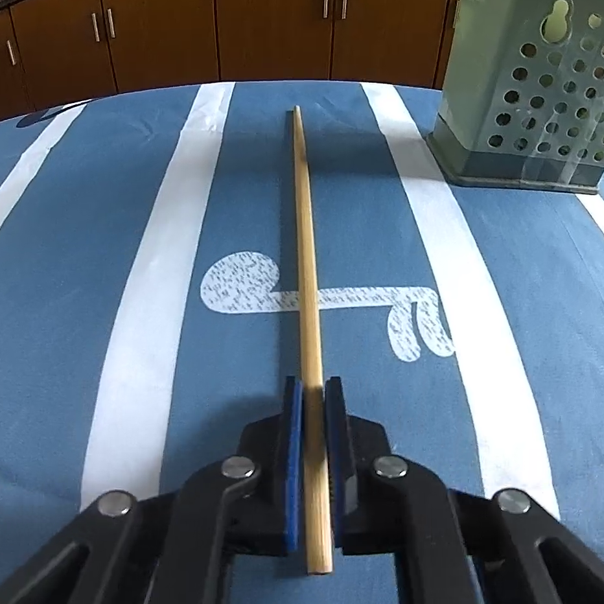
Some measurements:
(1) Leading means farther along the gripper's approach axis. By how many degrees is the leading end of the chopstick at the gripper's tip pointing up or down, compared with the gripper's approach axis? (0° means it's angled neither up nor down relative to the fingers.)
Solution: Up by 35 degrees
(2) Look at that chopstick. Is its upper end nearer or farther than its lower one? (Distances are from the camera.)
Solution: Farther
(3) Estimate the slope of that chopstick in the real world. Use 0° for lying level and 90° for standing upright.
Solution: 1 degree
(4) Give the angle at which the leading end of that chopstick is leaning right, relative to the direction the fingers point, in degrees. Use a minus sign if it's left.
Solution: -3
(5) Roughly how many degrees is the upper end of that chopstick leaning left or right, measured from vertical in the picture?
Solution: Left by 3 degrees
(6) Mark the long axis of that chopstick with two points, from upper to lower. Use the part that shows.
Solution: (x=299, y=106) and (x=320, y=573)
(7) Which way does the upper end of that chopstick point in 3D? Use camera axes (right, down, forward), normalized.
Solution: (-0.02, -0.78, 0.62)
